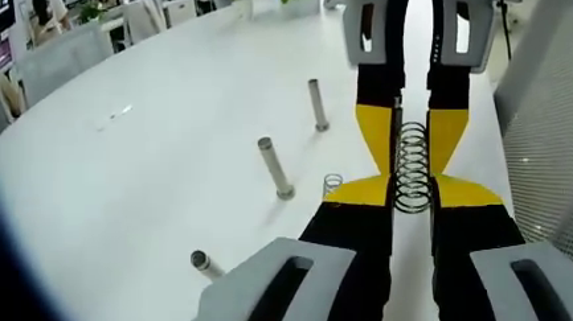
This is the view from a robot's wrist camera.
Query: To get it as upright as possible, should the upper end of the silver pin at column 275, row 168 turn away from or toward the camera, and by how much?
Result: turn it 2° away from the camera
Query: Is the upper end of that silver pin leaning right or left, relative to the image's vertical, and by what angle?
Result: 24° left
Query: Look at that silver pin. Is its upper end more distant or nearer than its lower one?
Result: nearer
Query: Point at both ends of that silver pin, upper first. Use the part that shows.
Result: column 262, row 137 and column 289, row 199
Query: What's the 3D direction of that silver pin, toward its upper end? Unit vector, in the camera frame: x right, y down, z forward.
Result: x=-0.26, y=-0.71, z=-0.65
